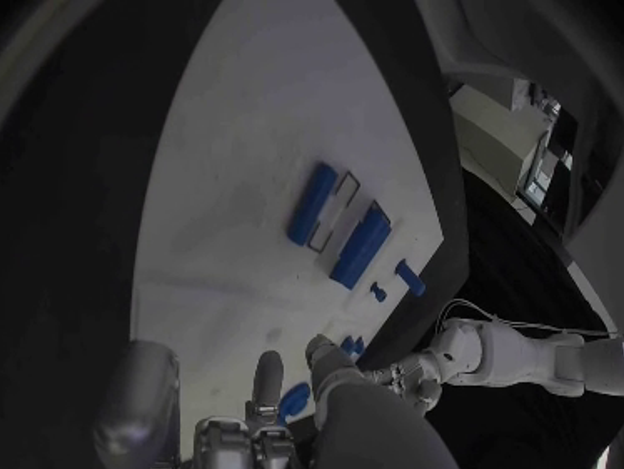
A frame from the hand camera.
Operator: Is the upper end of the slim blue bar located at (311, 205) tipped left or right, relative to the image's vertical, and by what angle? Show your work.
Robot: Ends: upper (328, 166); lower (295, 243)
Result: 24 deg right
